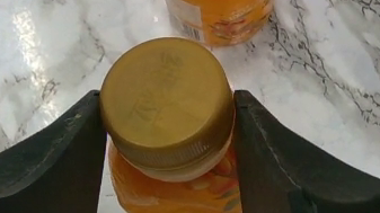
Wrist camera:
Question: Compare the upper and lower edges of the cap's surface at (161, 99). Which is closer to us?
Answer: The lower edge

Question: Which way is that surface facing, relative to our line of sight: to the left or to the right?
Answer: To the left

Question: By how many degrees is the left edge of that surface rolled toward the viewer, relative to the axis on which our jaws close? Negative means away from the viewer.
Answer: -6

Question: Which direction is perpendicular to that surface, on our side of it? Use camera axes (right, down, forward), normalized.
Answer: [-0.11, -0.43, -0.90]

